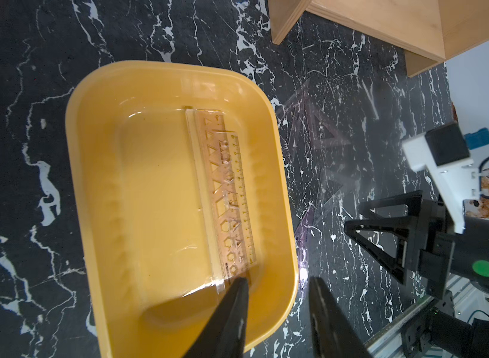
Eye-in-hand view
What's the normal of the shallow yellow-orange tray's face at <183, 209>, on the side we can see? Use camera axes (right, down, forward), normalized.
[0.33, -0.06, -0.94]

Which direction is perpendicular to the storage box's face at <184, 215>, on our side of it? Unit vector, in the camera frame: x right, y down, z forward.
[0.33, -0.06, -0.94]

